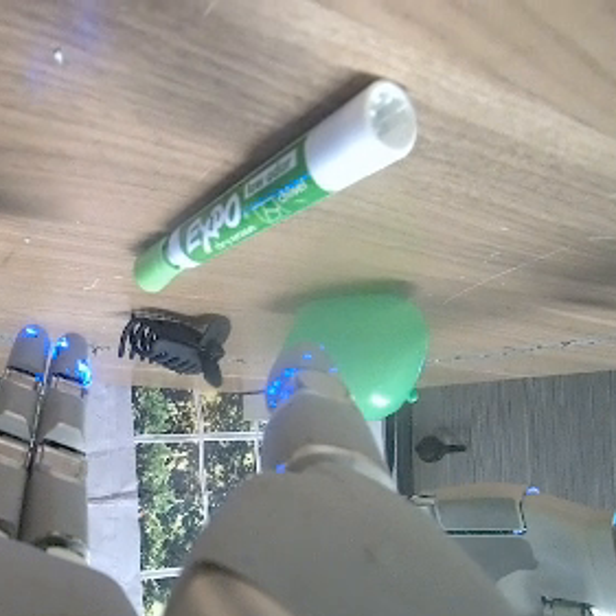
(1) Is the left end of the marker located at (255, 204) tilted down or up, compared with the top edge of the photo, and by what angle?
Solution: down by 32°
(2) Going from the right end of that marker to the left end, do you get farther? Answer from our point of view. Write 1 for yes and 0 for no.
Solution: 1
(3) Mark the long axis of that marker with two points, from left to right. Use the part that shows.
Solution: (135, 278) and (413, 107)
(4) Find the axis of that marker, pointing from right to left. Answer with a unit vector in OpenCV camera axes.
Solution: (-0.72, 0.19, 0.66)
